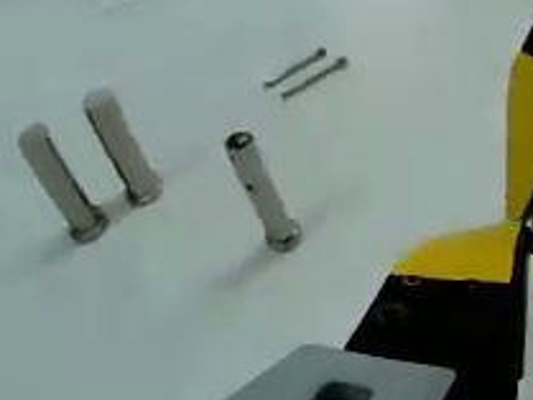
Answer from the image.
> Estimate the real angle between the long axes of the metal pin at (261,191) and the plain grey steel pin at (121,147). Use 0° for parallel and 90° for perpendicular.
1 degree
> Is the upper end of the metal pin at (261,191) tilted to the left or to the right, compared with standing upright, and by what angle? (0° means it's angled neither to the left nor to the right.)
0 degrees
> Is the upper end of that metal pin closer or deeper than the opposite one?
closer
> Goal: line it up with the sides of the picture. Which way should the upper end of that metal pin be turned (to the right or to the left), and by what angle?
turn it 26 degrees right
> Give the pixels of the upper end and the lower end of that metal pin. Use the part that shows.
(234,133) and (290,249)
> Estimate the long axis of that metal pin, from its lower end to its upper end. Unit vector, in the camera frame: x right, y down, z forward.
[-0.30, -0.65, -0.69]
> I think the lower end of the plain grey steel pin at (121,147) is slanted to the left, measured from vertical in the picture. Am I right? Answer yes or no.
no
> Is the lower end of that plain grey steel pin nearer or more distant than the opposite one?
more distant
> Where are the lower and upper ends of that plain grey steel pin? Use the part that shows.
(153,201) and (92,91)
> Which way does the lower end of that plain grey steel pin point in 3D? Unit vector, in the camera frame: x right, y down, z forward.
[0.31, 0.66, 0.68]
